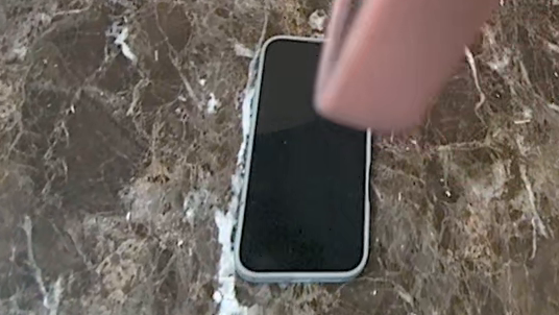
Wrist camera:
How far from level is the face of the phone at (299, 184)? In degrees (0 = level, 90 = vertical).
1°.
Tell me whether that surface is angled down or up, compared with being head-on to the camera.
Up.
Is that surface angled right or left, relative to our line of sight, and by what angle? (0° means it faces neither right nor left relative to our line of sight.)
Right by 5°.
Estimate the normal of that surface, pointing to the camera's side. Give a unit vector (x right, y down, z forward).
x=0.05, y=-0.44, z=-0.90
